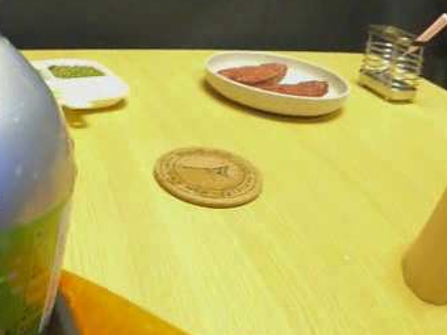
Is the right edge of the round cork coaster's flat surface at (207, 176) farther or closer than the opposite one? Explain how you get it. Normal (right, down, forward): x=0.21, y=-0.83, z=-0.51
Result: farther
